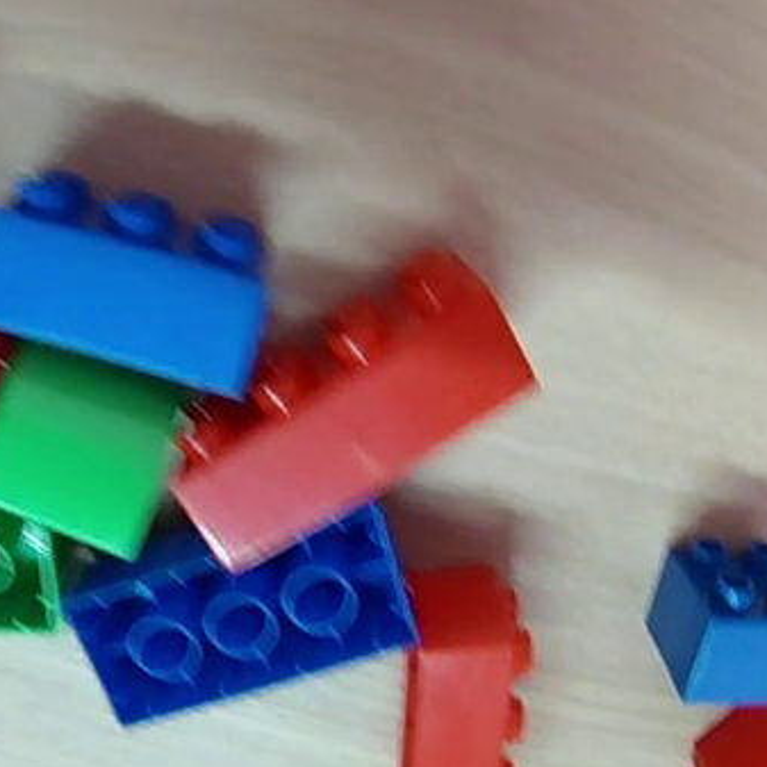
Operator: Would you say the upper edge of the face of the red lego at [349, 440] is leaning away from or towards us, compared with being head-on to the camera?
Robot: towards us
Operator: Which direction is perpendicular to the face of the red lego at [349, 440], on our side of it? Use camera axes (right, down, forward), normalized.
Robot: (0.10, 0.28, -0.95)
